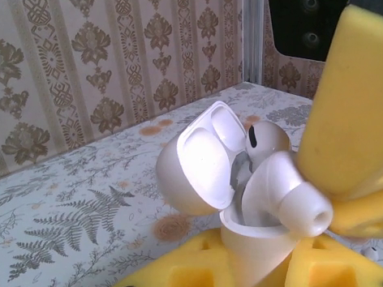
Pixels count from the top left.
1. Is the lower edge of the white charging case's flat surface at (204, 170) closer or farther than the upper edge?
closer
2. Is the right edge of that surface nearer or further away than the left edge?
further away
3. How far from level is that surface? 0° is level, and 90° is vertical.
54 degrees
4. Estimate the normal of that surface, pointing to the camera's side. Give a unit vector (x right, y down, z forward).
[0.72, -0.43, -0.55]
